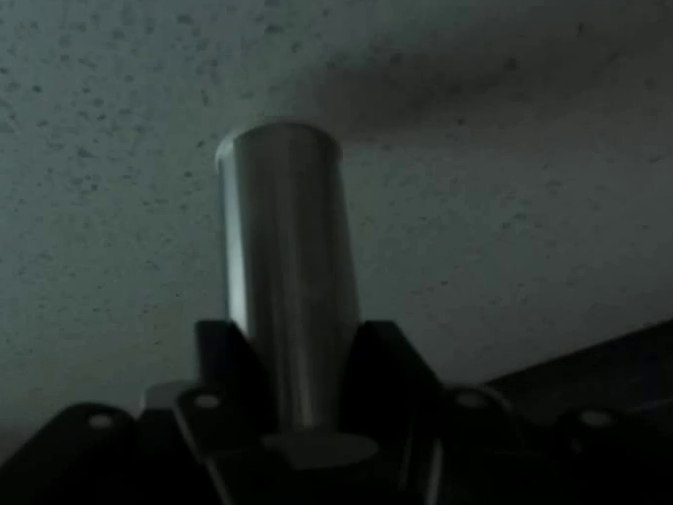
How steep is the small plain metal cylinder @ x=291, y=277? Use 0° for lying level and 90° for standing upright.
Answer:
84 deg
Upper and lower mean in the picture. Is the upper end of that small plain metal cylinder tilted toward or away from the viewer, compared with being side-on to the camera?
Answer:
away
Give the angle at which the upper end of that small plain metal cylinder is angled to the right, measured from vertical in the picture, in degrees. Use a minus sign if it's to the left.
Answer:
-6
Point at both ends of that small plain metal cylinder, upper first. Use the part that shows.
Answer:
x=274, y=122 and x=307, y=432
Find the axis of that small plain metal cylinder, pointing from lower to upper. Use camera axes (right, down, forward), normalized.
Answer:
(-0.12, -0.82, 0.56)
